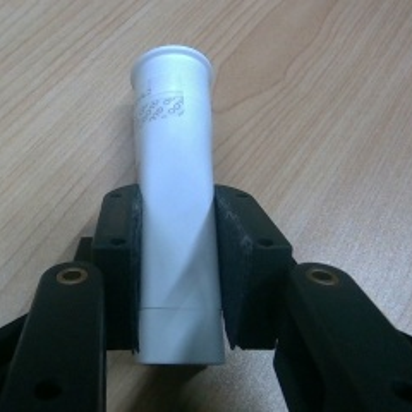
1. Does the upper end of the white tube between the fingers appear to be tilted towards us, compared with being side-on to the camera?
no
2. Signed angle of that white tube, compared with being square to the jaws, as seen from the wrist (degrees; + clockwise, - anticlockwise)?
0
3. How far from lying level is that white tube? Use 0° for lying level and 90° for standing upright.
10 deg
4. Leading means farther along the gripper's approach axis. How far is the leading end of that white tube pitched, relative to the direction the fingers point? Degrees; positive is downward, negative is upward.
-57
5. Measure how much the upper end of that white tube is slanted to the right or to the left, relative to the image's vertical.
2 deg left
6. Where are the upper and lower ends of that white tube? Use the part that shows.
<173, 46> and <183, 363>
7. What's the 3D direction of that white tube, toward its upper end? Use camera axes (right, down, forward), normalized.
(-0.05, -0.96, 0.26)
